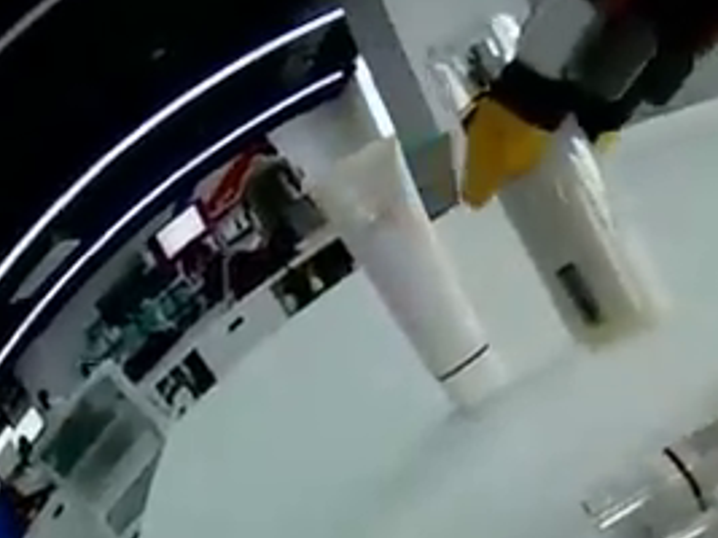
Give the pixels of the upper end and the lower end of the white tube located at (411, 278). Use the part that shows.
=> (343, 160) and (485, 396)
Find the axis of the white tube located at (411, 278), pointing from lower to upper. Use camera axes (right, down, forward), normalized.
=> (-0.55, -0.82, -0.13)
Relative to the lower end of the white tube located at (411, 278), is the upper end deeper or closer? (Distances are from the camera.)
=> Closer.
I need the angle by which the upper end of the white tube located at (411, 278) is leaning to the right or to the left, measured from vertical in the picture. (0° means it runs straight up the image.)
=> 31 deg left.
